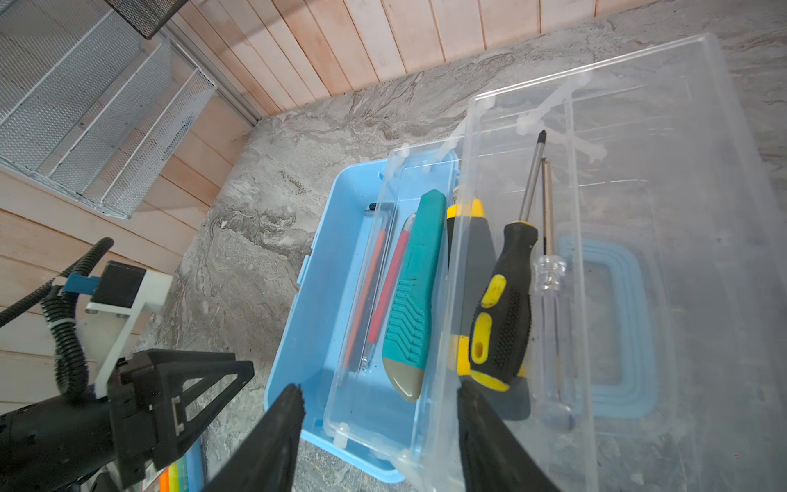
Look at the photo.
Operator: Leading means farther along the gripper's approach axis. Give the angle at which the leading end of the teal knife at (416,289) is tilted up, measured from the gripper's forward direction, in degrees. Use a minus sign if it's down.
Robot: 37
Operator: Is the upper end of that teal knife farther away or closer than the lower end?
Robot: farther away
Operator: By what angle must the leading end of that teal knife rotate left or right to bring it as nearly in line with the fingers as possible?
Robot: turn it left by 18°
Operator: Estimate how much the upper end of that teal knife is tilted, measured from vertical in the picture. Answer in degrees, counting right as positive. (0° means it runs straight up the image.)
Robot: 10
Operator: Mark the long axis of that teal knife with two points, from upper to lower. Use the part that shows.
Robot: (434,189) and (396,397)
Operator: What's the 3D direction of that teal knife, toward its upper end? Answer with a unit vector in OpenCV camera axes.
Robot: x=0.21, y=-0.88, z=0.43
